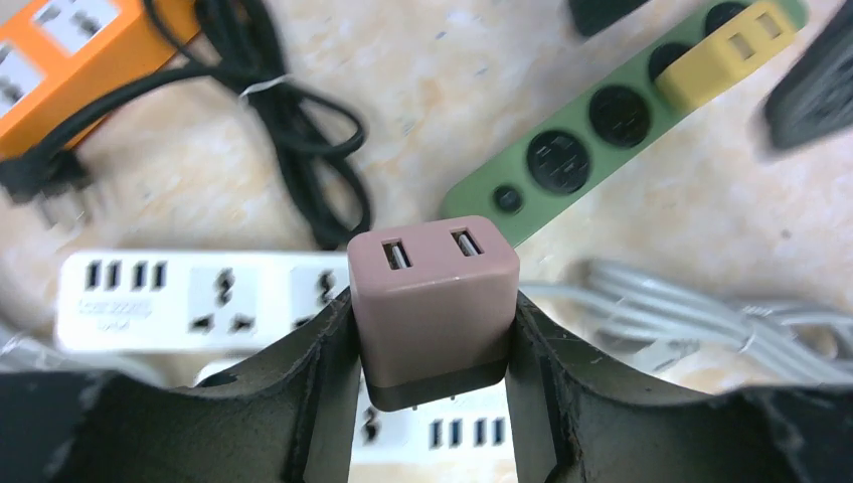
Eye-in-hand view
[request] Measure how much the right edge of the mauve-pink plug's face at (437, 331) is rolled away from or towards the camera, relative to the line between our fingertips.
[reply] 15 deg away from the camera.
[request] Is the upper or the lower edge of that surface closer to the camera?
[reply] The upper edge.
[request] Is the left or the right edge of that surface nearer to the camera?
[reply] The left edge.
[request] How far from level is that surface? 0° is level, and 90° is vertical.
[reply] 40 deg.
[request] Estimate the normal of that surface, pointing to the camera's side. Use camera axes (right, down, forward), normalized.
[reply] [0.24, 0.53, -0.81]
